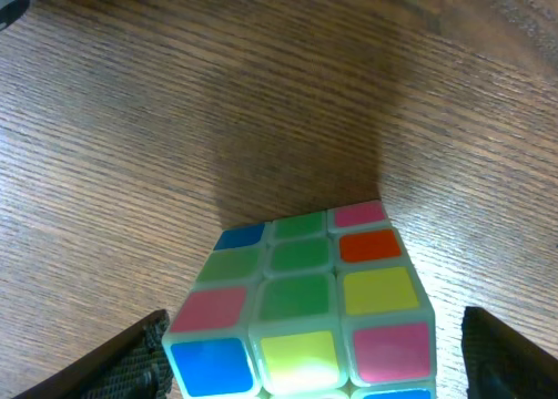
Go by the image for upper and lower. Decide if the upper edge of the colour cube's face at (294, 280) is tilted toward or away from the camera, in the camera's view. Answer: Away
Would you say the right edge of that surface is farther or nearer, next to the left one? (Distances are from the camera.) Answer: Nearer
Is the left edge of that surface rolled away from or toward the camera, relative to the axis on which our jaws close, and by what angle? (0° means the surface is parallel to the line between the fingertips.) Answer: Away by 10 deg
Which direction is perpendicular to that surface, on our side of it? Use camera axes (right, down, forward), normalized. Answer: (-0.20, -0.92, -0.34)
